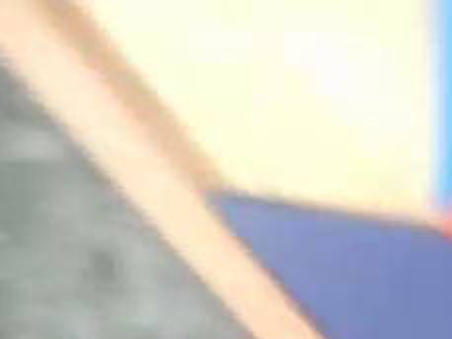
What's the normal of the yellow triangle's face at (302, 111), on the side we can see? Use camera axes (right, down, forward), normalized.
(-0.29, 0.12, -0.95)
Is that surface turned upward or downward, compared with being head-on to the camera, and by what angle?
4 degrees down
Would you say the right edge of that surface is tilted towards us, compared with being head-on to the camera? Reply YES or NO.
YES
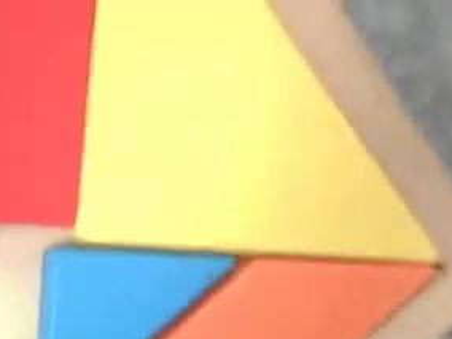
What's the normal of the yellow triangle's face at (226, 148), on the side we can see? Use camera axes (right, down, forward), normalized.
(0.39, -0.05, -0.92)
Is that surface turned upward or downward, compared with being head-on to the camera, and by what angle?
5 degrees up
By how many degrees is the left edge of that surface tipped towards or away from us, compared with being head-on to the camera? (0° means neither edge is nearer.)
23 degrees towards
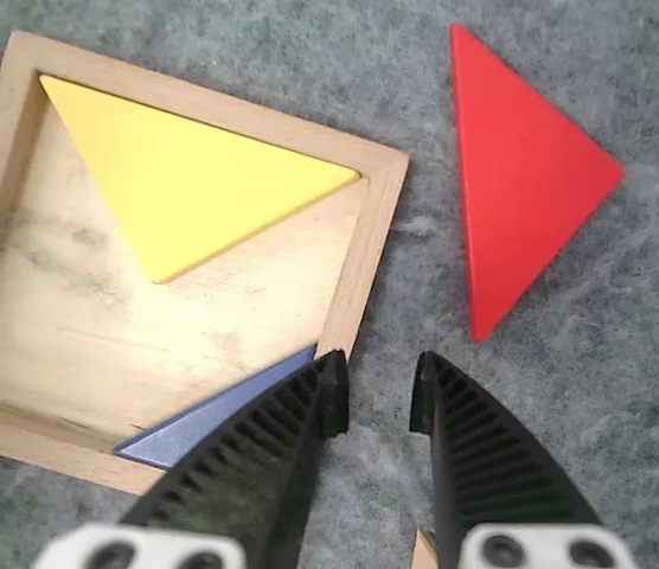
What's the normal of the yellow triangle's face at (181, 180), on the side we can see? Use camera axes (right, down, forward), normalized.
(-0.09, 0.02, -1.00)
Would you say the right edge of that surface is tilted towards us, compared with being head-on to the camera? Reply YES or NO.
YES
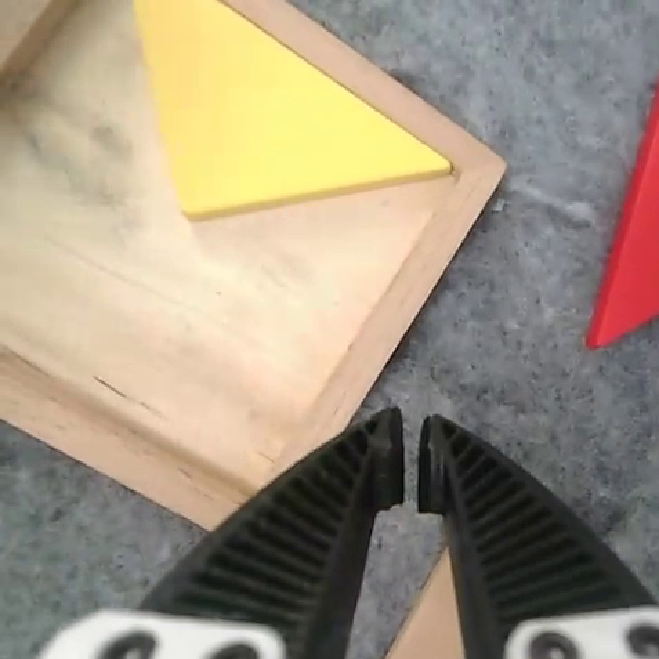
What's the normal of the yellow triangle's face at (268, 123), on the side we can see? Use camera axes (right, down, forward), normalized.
(-0.03, 0.01, -1.00)
